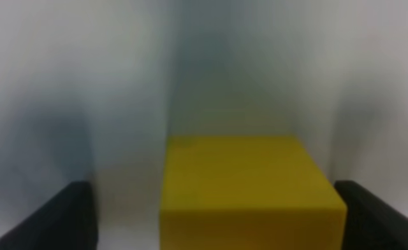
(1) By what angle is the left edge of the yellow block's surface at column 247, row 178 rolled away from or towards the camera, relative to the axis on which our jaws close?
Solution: 2° towards.
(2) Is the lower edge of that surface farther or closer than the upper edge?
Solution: Closer.
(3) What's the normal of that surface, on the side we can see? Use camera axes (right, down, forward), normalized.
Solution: (0.03, -0.94, -0.34)
